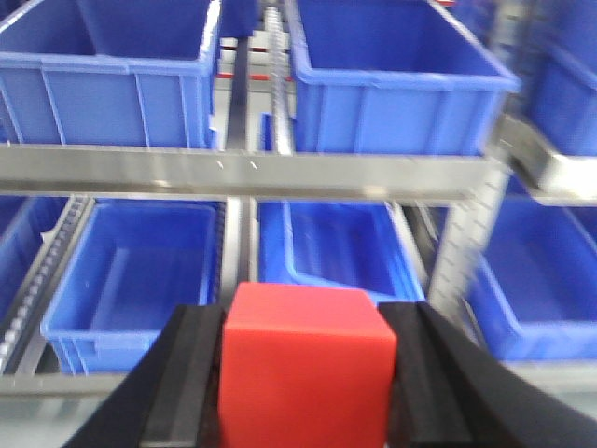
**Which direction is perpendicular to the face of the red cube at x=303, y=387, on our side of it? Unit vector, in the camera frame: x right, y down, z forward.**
x=0.05, y=0.31, z=-0.95

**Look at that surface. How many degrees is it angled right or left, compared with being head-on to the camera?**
5 degrees right

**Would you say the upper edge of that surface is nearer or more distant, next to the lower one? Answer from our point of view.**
nearer

